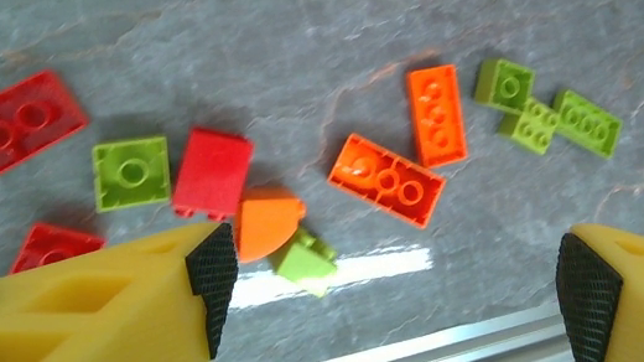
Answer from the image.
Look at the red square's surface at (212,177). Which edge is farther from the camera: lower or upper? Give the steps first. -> Normal (right, down, forward): [0.28, 0.20, -0.94]
Result: the lower edge
